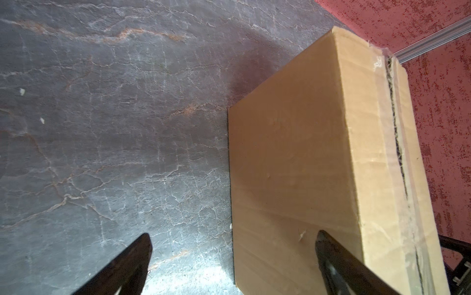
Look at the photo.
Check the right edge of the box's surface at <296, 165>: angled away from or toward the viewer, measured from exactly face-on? toward
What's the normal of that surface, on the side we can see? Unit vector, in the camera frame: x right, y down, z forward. [-0.87, -0.02, -0.49]
